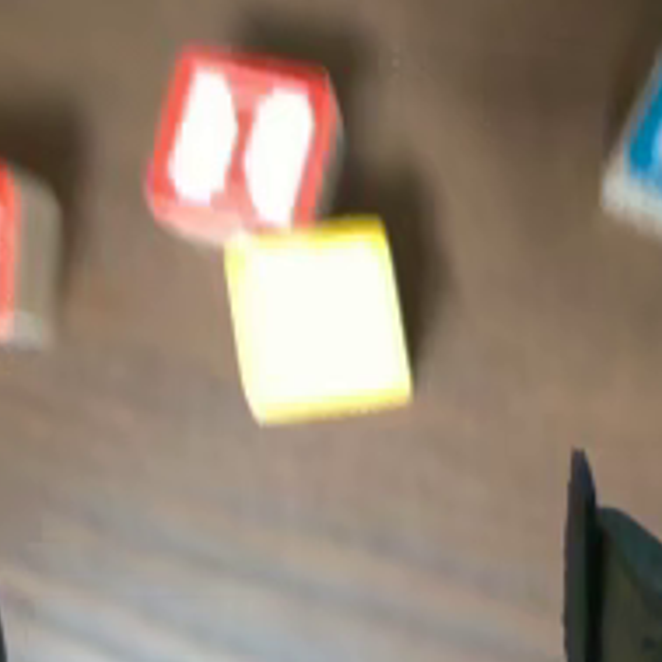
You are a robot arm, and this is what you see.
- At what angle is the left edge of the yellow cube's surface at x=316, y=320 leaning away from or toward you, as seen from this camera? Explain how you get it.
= Normal (right, down, forward): (-0.09, -0.03, -1.00)
Result: Away by 6 degrees.
